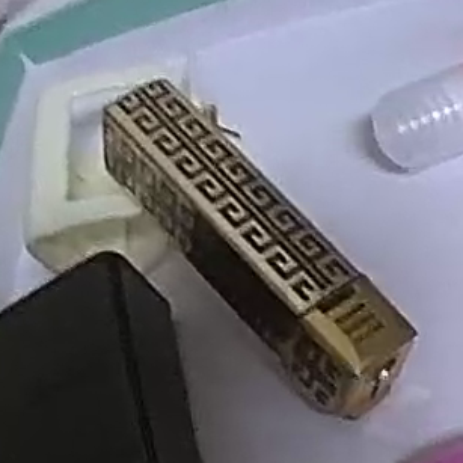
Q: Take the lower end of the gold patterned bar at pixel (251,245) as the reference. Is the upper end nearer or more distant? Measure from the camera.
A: More distant.
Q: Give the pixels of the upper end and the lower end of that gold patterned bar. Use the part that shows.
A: (120,96) and (384,396)
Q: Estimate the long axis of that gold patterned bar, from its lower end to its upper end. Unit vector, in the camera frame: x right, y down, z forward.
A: x=-0.59, y=-0.68, z=0.43
